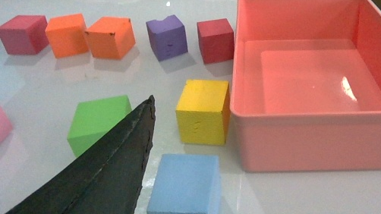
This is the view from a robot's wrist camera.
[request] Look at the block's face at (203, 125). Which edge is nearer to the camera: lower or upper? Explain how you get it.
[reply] Normal (right, down, forward): [-0.25, 0.67, -0.70]
Result: Upper.
